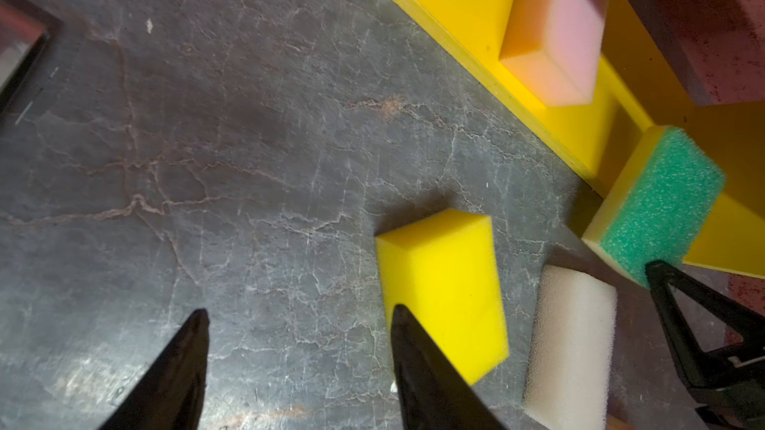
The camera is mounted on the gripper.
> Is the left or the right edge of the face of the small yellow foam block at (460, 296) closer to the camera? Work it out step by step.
Normal (right, down, forward): x=0.66, y=0.12, z=-0.74
Result: Left
